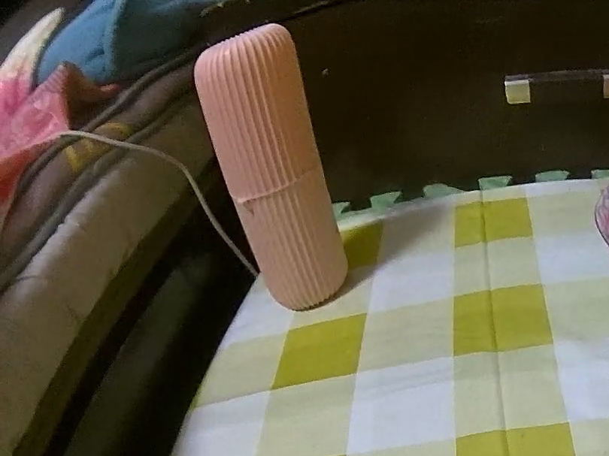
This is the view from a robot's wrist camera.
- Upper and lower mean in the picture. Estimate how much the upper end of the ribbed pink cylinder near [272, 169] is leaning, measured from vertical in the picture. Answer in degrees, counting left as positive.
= 17
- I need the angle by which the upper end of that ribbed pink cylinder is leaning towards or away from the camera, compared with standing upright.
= 0 degrees
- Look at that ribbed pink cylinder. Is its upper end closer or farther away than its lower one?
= closer
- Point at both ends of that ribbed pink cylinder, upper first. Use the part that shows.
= [238, 35] and [318, 303]
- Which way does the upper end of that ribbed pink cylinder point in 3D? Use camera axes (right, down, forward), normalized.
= (-0.32, -0.85, -0.42)
